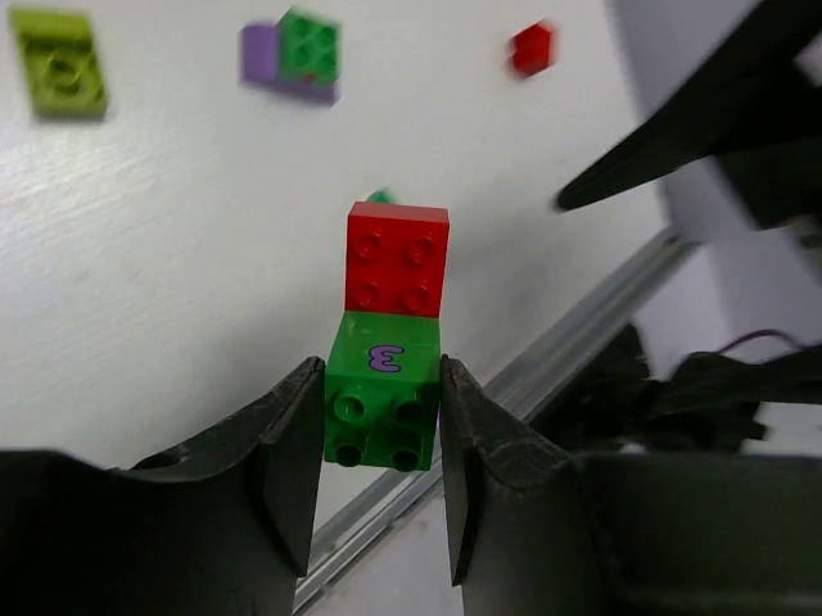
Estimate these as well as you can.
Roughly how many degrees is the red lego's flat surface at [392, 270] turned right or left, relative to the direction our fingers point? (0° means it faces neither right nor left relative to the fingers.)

1 degree right

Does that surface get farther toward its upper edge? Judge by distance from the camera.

no

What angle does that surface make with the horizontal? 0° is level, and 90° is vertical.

39 degrees

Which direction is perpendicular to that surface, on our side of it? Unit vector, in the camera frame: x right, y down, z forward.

x=0.02, y=0.35, z=-0.94

